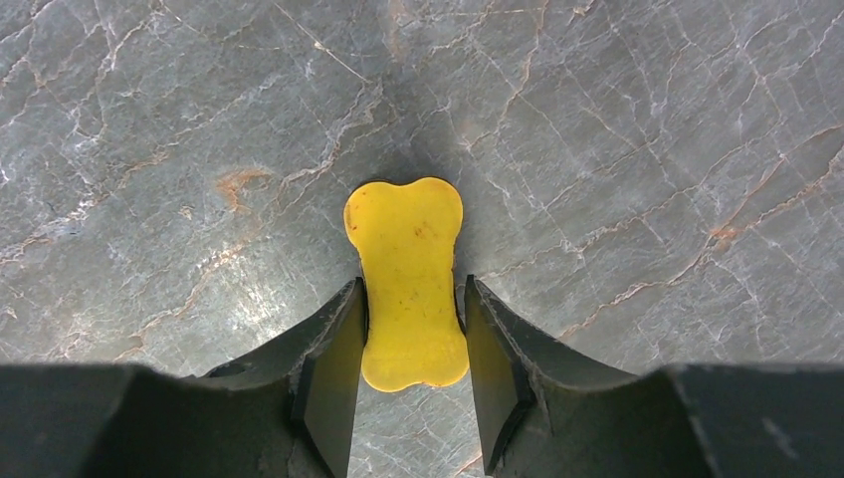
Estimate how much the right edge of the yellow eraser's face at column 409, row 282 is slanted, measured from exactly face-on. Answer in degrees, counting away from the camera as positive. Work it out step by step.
Normal (right, down, forward): x=0.06, y=0.13, z=-0.99
Result: 2

